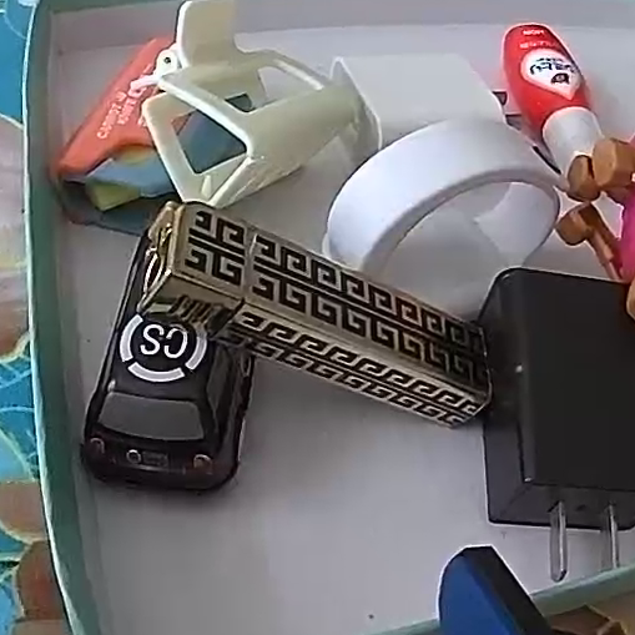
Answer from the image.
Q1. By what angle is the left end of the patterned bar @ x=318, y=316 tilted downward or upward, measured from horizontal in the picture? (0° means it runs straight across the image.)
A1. 25° upward

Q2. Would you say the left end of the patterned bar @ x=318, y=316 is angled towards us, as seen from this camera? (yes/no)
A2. yes

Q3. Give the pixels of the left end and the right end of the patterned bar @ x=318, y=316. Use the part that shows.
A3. x=146, y=236 and x=488, y=399

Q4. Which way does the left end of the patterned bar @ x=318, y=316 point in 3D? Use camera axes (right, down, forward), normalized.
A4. (-0.82, -0.39, -0.42)

